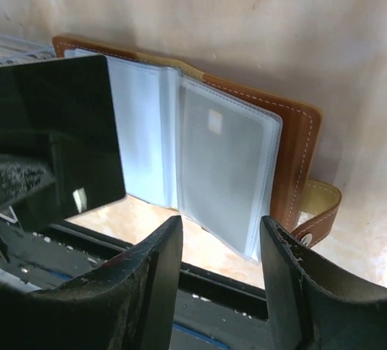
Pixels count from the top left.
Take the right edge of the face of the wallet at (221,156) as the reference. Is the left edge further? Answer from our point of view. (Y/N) Y
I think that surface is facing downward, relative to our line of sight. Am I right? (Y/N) Y
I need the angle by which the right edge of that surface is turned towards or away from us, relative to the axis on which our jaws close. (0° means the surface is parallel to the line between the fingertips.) towards by 41 degrees
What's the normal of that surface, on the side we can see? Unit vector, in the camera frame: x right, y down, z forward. [-0.72, 0.41, -0.56]
